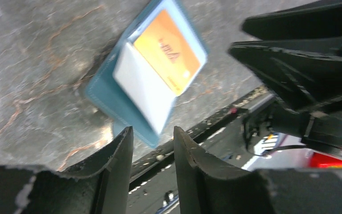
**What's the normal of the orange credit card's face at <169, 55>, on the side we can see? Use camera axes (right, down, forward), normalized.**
x=0.63, y=0.20, z=-0.75

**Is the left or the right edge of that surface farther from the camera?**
right

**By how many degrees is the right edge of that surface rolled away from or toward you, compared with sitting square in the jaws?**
away by 34 deg

